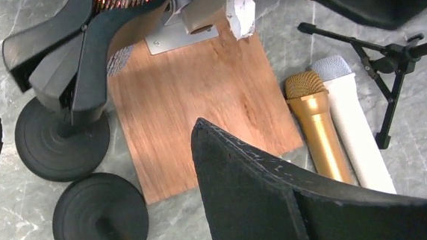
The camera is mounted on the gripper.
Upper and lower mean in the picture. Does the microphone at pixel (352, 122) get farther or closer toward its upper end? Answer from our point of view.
Closer
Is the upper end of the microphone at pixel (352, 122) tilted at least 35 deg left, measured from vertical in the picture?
No
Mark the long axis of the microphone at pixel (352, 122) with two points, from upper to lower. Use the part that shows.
(329, 57) and (378, 194)
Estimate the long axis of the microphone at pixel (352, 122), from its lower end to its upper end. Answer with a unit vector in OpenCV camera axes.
x=-0.30, y=-0.94, z=-0.18
